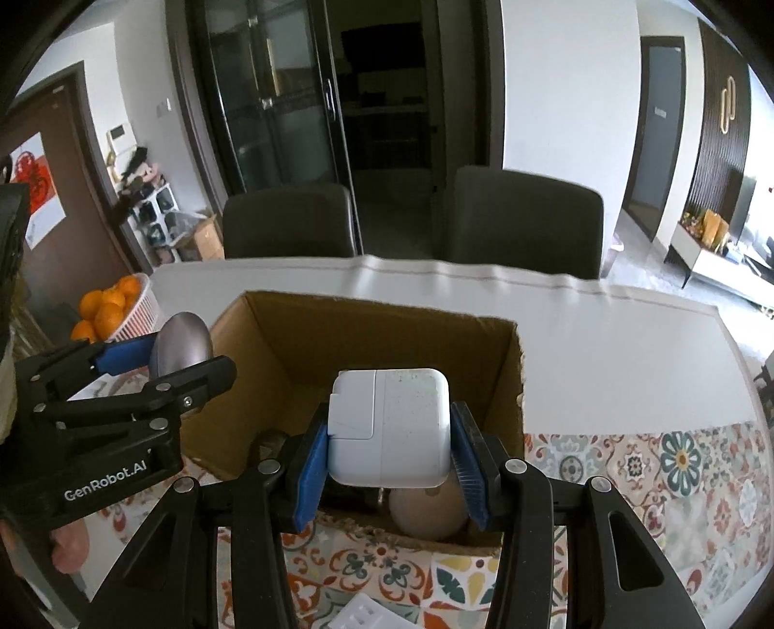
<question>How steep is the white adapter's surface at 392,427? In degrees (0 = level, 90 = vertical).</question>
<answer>17°</answer>
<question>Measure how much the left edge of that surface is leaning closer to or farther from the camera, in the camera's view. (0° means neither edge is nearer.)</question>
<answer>4° farther</answer>
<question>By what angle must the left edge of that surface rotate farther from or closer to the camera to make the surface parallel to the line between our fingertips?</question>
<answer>turn it 5° closer to the camera</answer>
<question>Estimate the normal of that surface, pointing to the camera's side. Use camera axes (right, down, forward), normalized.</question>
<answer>(-0.09, -0.49, -0.87)</answer>
